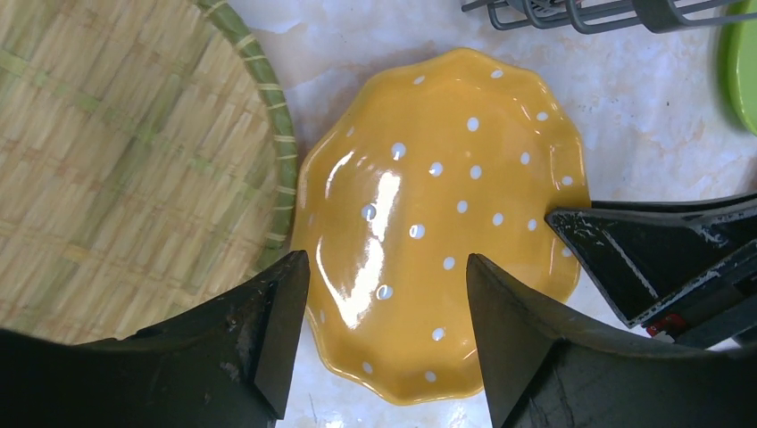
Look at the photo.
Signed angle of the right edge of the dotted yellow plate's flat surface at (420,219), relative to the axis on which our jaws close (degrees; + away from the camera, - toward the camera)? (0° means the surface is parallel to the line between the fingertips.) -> 25
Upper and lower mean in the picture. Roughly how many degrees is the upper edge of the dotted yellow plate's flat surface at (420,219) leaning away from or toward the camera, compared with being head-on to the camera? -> 13° toward the camera
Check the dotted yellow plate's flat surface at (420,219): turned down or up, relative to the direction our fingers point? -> Up
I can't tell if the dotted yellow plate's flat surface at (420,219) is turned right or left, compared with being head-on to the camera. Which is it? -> Right
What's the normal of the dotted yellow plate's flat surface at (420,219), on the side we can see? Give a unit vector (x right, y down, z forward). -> (0.41, 0.18, -0.89)
